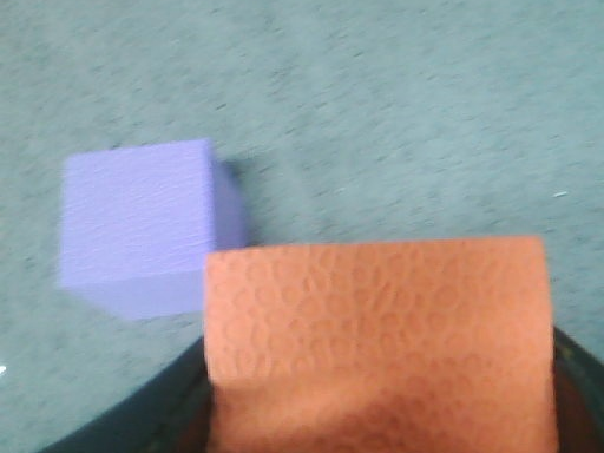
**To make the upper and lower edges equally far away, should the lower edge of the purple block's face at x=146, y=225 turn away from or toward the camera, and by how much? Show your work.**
Normal (right, down, forward): [-0.17, -0.38, -0.91]
Result: turn it 24° away from the camera

